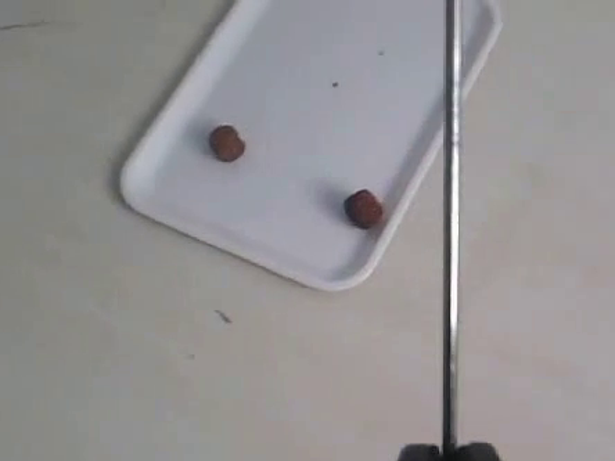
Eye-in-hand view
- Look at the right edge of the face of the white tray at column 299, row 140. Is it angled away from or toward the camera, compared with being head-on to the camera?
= toward the camera
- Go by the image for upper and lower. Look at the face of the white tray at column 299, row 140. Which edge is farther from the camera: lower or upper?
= the upper edge
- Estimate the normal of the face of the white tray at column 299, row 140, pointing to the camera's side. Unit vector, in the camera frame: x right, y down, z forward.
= (-0.19, -0.42, -0.89)
